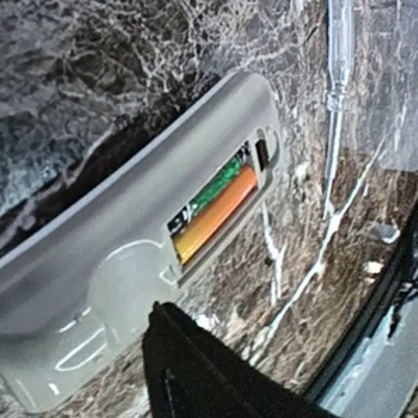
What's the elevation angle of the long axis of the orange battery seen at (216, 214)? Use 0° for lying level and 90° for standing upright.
1°
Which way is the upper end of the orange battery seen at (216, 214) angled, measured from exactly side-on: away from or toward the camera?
away
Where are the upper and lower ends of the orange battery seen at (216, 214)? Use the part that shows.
(255, 170) and (175, 255)
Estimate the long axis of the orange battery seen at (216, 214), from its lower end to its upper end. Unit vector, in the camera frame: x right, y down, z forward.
(0.58, -0.59, 0.56)
